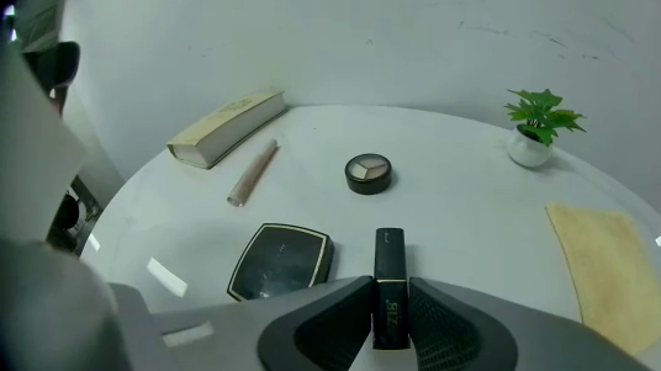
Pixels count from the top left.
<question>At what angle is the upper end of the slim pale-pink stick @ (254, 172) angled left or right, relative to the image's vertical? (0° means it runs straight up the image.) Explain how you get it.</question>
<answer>Ends: upper (277, 140); lower (232, 205)
Result: Right by 34 deg.</answer>
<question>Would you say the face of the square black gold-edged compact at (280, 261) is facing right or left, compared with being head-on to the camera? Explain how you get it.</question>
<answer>Normal (right, down, forward): (-0.22, -0.72, -0.66)
Result: Left.</answer>
